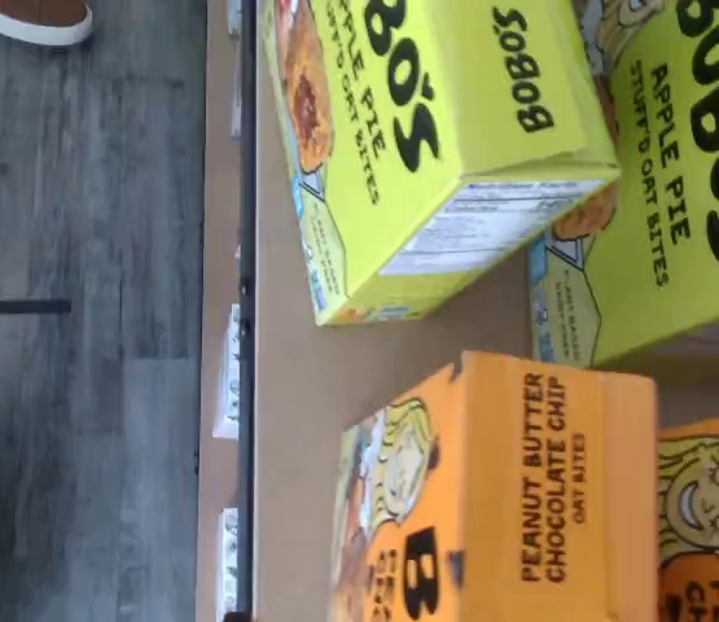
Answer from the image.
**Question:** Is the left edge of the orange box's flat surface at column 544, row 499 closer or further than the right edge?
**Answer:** closer

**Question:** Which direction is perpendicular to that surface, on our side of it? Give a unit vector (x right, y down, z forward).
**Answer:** (0.20, -0.30, -0.93)

